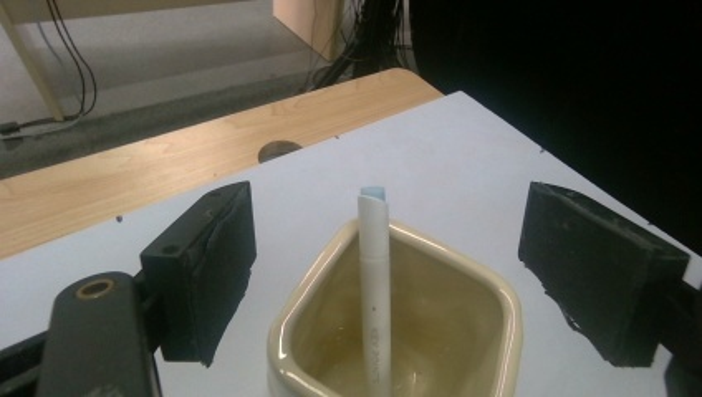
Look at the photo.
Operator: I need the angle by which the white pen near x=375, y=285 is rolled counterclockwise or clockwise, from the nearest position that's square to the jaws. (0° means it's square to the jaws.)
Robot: 3 deg CCW.
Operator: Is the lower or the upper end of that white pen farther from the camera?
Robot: Lower.
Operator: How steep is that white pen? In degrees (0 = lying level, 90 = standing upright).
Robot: 50 deg.
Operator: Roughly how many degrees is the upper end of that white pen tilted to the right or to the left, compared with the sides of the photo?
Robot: 2 deg left.
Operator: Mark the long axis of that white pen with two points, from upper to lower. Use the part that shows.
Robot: x=372, y=187 and x=379, y=396
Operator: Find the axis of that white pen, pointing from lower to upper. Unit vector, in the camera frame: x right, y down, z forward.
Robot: x=-0.05, y=-0.98, z=-0.18
